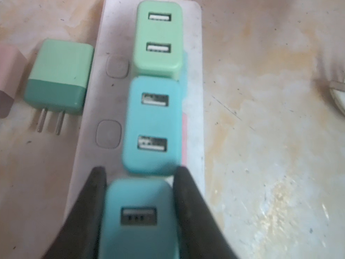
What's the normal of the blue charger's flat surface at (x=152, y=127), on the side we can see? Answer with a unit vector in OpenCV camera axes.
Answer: [0.16, -0.15, -0.98]
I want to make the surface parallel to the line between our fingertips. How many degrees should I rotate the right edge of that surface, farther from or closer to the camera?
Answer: Turn it 1 degree closer to the camera.
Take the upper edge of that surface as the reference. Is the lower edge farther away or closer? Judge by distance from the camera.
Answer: Closer.
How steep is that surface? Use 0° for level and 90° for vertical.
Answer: 0 degrees.
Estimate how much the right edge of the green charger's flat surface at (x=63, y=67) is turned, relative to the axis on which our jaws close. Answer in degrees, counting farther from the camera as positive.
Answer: 1
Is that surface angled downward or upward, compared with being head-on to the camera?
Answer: Up.
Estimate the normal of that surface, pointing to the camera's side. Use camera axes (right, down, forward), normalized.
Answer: [0.16, -0.21, -0.97]
